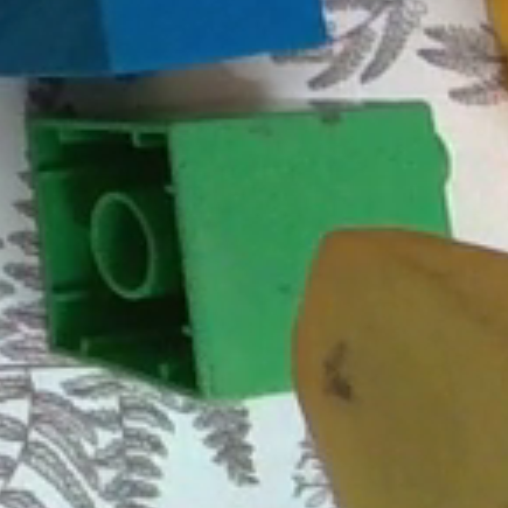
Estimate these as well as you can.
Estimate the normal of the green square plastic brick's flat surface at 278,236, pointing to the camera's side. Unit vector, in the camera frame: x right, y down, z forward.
x=0.63, y=0.06, z=-0.78
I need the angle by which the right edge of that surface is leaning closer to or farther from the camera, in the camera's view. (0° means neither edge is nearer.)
Farther by 40°.
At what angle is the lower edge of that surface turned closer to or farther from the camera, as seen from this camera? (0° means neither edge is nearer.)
Farther by 4°.
